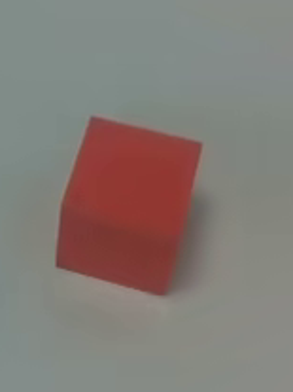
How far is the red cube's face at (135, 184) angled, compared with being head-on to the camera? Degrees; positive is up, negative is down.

34

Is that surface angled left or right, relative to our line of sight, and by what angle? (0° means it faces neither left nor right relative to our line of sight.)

7° right

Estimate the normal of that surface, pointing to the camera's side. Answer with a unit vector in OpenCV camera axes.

x=0.10, y=-0.55, z=-0.83

